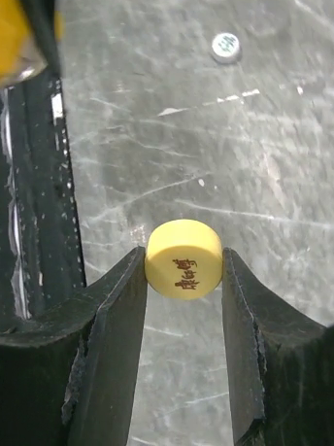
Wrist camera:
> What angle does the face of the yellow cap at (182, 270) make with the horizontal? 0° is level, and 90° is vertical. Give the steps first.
Normal (right, down, forward): [-0.06, 0.61, -0.79]
Up: [-0.18, -0.17, -0.97]
Result: 48°.
